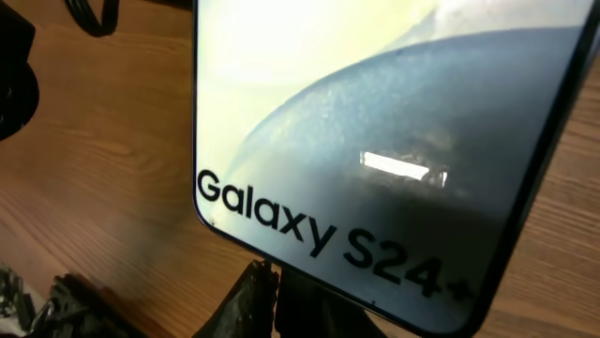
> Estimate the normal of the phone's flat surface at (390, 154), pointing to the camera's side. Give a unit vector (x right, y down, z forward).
(-0.47, 0.22, -0.85)
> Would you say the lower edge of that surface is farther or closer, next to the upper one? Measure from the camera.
farther
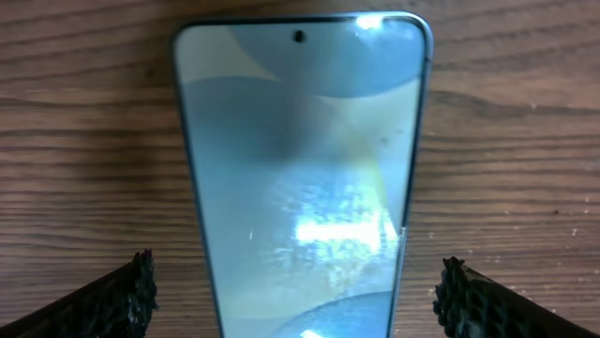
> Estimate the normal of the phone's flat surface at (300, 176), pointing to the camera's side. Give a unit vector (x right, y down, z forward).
(-0.01, 0.39, -0.92)
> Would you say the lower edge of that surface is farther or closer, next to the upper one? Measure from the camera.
farther
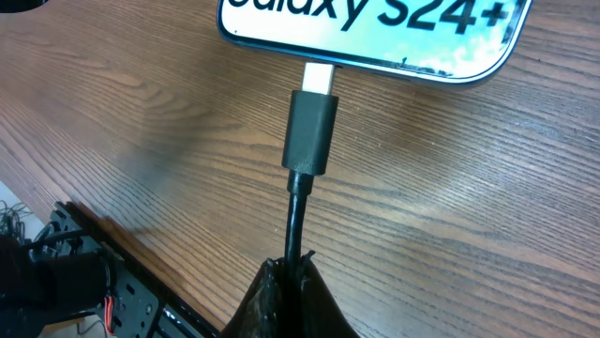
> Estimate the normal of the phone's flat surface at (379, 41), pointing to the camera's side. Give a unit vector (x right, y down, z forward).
(-0.42, 0.04, -0.91)
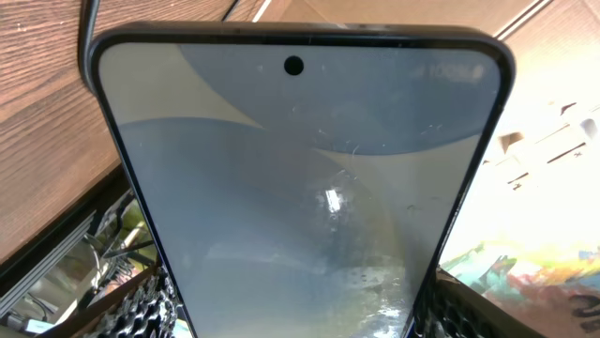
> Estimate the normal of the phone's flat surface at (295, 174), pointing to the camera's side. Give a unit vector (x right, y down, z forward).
(-0.05, 0.52, -0.85)
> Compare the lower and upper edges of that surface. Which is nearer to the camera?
the upper edge
